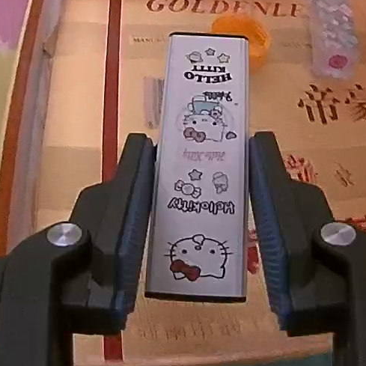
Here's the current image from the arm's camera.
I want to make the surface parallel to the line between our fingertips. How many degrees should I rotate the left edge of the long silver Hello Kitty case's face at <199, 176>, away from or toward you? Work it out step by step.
Normal (right, down, forward): x=0.01, y=-0.28, z=-0.96
Line between the fingertips: x=1.00, y=0.01, z=-0.03
Result: Turn it away from me by 2 degrees
